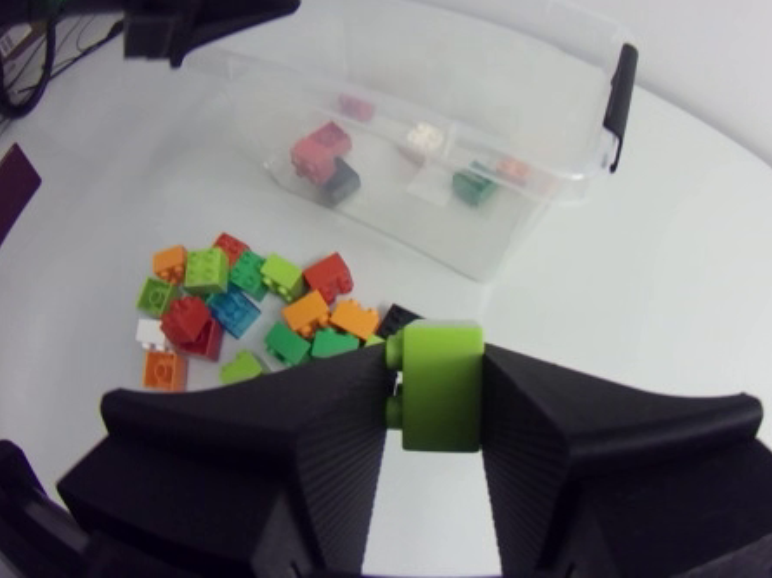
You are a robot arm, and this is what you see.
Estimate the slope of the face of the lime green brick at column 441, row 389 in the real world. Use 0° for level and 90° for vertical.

25 degrees

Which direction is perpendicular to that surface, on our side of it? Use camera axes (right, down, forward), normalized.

[-0.15, 0.03, -0.99]

